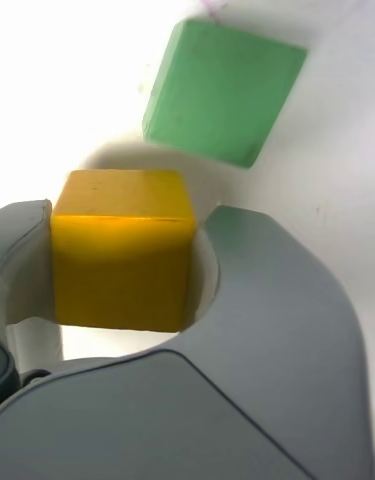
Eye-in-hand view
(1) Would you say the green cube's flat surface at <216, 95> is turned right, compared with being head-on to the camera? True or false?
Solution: True.
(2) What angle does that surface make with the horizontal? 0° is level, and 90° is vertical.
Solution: 3°.
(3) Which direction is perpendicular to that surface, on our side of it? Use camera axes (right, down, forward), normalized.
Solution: [0.11, 0.38, -0.92]
